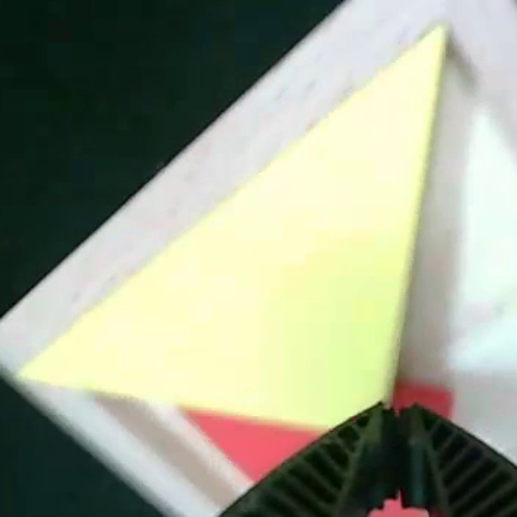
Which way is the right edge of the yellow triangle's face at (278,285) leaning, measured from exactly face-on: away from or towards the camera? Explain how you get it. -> Normal (right, down, forward): x=-0.30, y=0.40, z=-0.86
Result: Towards
